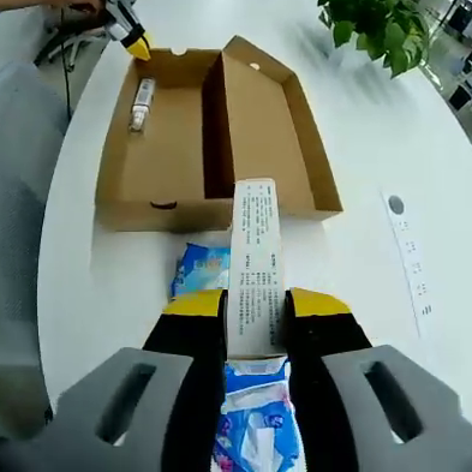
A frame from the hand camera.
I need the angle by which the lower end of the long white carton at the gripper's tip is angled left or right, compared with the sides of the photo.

2 degrees left.

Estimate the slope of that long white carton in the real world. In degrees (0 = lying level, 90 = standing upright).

10 degrees.

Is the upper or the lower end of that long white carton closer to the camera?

Lower.

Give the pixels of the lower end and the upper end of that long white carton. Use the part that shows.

(253, 358) and (258, 179)

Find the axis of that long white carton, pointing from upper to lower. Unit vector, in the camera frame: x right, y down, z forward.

(-0.07, 0.87, -0.49)

